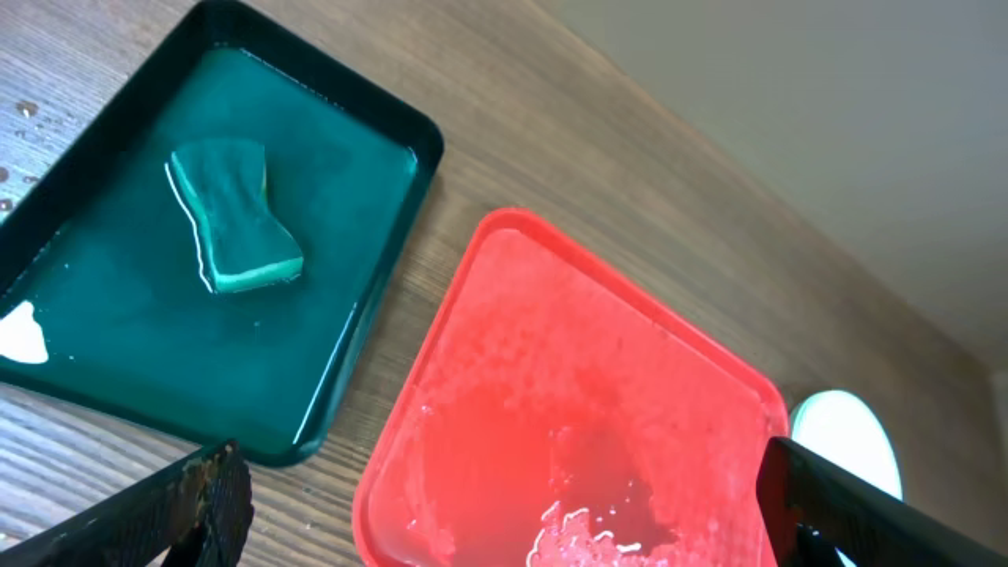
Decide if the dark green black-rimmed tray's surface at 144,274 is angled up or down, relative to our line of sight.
up
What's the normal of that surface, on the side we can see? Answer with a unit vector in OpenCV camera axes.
(0.49, -0.28, -0.82)
